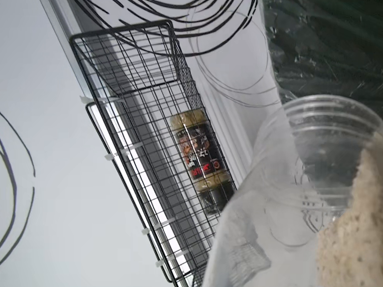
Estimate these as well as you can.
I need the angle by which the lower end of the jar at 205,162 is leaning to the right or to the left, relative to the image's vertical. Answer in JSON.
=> {"direction": "right", "degrees": 20}
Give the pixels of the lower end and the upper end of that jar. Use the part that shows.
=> 222,211 and 186,111
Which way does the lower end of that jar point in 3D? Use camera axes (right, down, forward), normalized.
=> [0.32, 0.94, -0.09]
